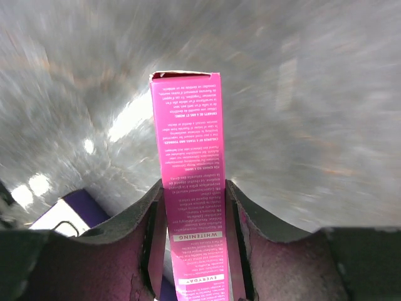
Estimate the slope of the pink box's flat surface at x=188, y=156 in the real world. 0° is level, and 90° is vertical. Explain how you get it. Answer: Normal (right, down, forward): [0.06, 0.29, -0.95]
Up: [-0.06, 0.15, -0.99]
Result: 11°
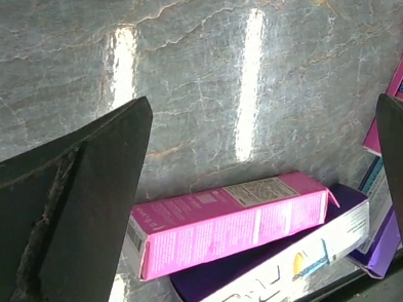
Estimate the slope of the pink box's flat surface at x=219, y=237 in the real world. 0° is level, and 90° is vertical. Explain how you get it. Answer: Normal (right, down, forward): [0.47, 0.34, -0.81]
Up: [0.48, 0.36, -0.80]
Result: 1°
